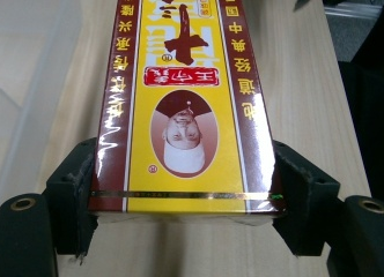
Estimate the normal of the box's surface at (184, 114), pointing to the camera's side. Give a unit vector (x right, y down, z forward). x=0.13, y=-0.45, z=-0.88
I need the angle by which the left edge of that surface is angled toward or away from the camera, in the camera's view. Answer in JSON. {"direction": "toward", "degrees": 7}
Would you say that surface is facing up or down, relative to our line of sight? up
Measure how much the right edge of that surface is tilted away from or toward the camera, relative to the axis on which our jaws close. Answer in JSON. {"direction": "none", "degrees": 0}
